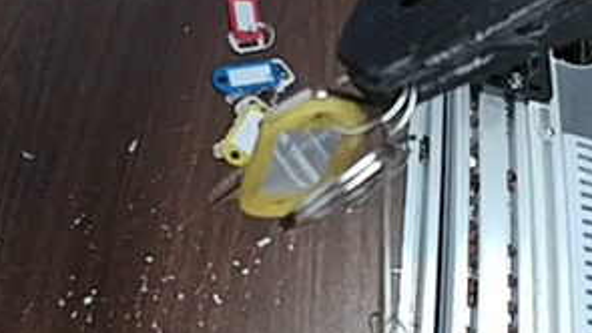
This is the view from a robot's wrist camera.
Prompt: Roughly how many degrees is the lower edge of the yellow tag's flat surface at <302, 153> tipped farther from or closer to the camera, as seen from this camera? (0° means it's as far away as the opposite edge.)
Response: 18 deg closer

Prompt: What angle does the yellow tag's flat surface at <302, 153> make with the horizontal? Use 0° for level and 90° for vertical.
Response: 32 deg

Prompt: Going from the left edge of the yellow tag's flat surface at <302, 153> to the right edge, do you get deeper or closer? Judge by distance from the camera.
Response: closer

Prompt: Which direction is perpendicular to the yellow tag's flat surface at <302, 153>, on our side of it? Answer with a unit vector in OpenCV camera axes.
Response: [-0.34, -0.28, -0.90]

